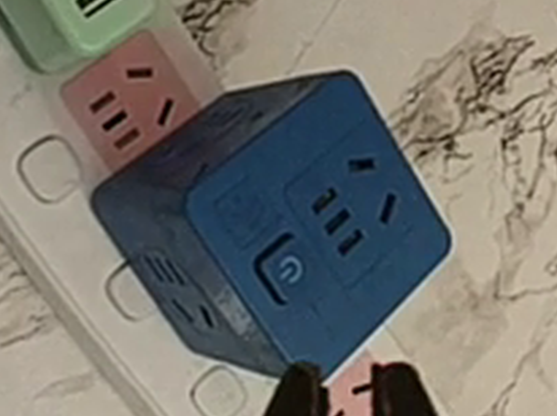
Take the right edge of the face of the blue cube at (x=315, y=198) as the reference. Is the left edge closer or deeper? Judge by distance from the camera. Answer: Closer.
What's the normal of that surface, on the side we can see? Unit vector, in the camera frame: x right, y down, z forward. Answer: (0.52, -0.01, -0.85)
